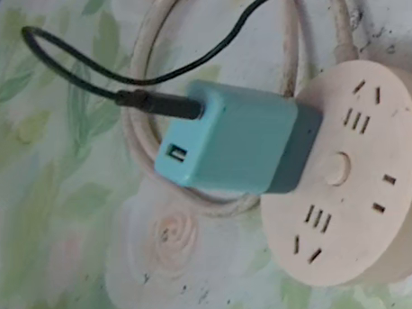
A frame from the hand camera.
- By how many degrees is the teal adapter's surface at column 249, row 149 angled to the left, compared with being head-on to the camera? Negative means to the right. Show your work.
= Normal (right, down, forward): x=0.44, y=0.28, z=-0.85
Result: -30
